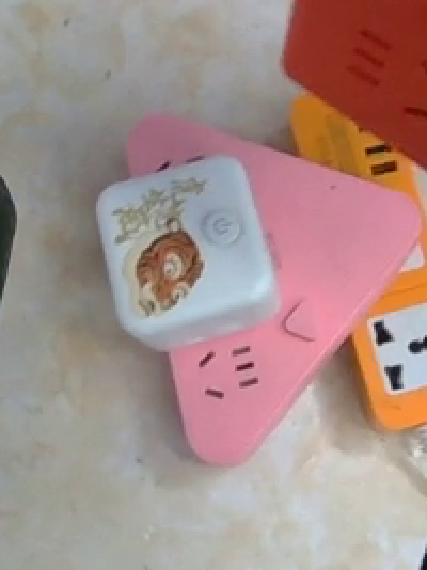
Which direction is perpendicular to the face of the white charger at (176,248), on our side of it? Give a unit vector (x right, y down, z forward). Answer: x=-0.10, y=-0.17, z=-0.98
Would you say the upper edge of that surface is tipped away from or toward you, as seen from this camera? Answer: Away.
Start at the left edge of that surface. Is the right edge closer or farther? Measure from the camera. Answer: Closer.
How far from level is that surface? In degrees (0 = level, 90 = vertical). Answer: 22 degrees.
